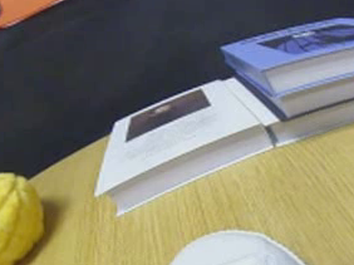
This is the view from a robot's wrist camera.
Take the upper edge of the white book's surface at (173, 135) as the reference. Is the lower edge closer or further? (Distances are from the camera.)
closer

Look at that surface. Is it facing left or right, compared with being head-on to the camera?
left

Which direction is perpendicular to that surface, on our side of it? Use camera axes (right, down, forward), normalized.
x=-0.46, y=-0.83, z=-0.33

